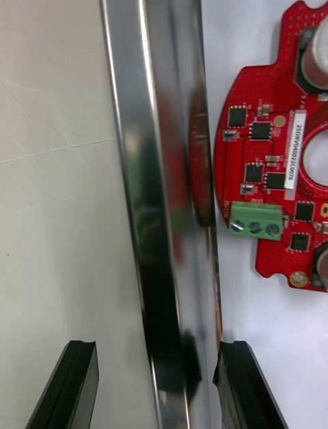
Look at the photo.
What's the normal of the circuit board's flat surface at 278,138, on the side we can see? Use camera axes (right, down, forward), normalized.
(-0.26, 0.23, -0.94)
